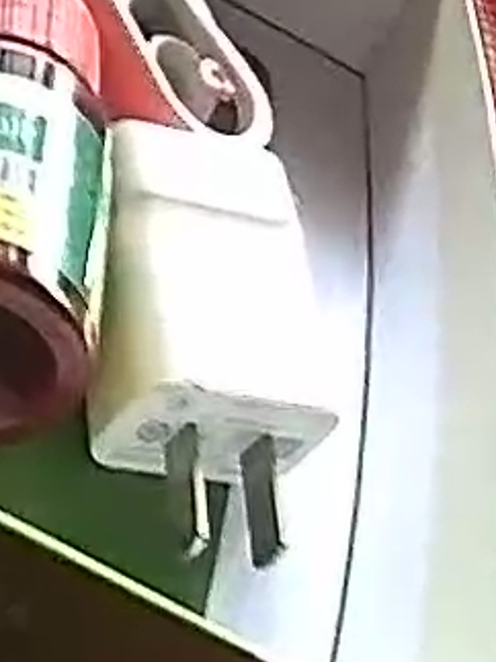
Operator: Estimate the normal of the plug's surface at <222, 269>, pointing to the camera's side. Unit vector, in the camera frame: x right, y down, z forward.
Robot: x=0.57, y=-0.50, z=-0.65
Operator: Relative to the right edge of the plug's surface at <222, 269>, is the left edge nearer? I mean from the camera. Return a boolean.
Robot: true
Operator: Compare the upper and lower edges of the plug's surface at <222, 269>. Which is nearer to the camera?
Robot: lower
